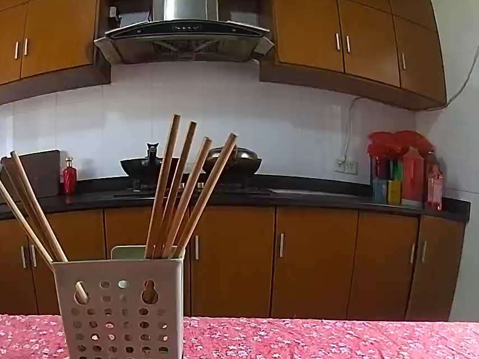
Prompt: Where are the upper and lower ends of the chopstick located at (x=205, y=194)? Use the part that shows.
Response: (x=235, y=134) and (x=176, y=255)

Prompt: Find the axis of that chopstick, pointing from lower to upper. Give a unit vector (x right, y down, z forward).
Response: (0.45, -0.89, -0.03)

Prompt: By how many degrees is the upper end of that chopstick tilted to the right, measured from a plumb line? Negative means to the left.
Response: 25

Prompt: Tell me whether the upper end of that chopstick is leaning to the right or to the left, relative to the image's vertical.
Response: Right.

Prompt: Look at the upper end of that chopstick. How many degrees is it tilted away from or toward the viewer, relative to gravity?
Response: Toward by 5 degrees.

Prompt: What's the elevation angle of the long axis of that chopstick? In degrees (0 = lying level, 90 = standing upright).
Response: 65 degrees.

